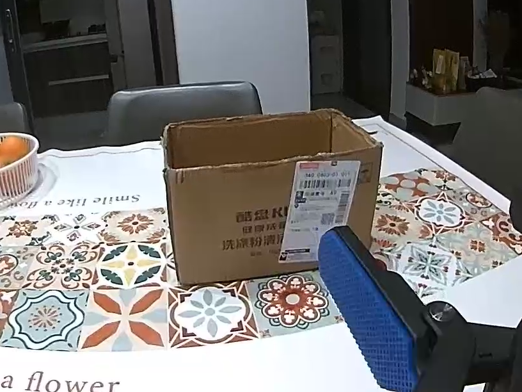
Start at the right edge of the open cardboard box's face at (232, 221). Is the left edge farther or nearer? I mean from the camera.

nearer

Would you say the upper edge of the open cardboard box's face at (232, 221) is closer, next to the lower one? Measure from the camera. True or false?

true

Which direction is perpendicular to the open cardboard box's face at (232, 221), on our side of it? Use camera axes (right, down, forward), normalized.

x=0.20, y=0.48, z=-0.85

